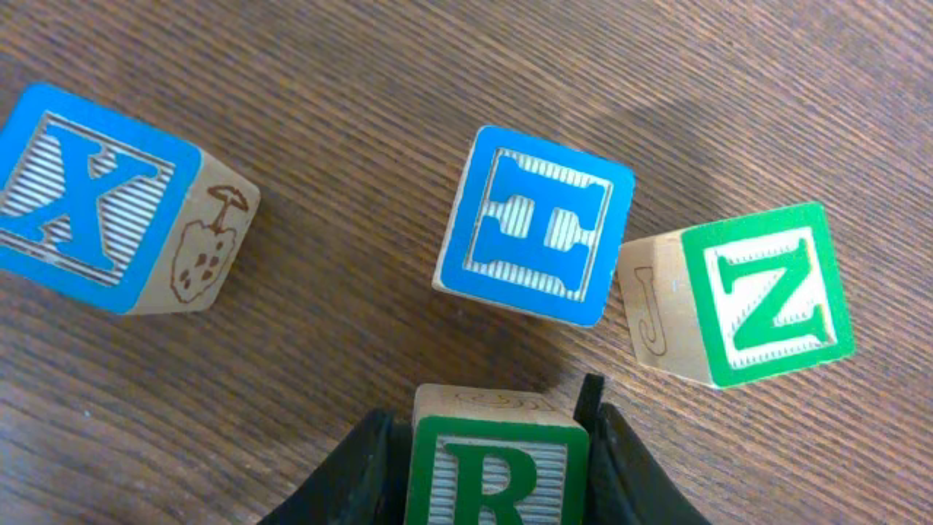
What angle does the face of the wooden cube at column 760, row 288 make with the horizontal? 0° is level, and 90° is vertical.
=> 0 deg
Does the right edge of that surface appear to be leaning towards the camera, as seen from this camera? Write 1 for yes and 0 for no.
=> 0
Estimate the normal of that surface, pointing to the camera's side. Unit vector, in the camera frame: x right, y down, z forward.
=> x=0.11, y=-0.06, z=-0.99
